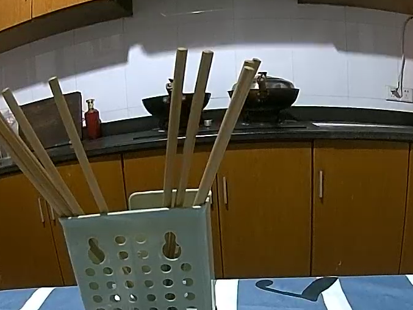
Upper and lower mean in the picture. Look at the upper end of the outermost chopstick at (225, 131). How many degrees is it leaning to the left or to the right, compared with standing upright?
22 deg right

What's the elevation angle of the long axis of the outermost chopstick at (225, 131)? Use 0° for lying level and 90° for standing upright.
62 deg

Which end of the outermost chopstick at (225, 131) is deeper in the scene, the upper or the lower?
lower

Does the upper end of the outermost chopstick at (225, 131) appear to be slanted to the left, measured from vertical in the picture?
no

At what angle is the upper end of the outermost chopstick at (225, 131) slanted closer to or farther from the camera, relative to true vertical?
19 deg closer

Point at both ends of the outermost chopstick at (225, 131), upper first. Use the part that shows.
(254, 58) and (198, 206)

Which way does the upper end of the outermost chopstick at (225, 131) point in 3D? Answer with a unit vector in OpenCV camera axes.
[0.29, -0.86, -0.41]

